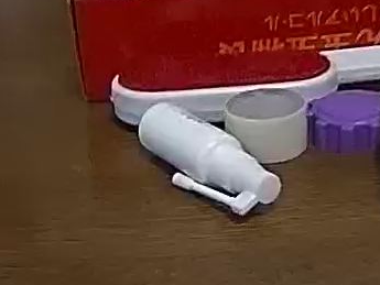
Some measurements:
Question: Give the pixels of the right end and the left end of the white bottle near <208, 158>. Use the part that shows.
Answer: <272, 203> and <144, 112>

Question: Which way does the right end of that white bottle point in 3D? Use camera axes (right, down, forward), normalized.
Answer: [0.62, 0.45, -0.64]

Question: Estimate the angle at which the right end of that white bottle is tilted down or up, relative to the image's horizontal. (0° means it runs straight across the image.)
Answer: Down by 35 degrees.

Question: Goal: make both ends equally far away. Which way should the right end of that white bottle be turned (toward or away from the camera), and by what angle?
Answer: Turn it away from the camera by 39 degrees.

